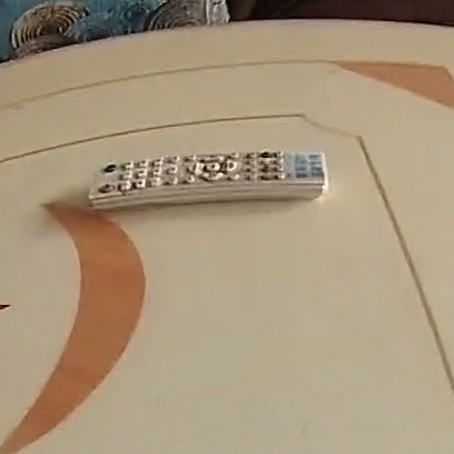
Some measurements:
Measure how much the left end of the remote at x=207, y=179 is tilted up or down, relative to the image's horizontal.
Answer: Down by 3 degrees
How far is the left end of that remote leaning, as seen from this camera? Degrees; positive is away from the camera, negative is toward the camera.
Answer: 3
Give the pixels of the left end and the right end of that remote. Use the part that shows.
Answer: x=87, y=190 and x=326, y=177
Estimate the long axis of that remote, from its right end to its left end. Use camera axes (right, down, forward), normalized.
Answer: [-1.00, 0.02, 0.02]
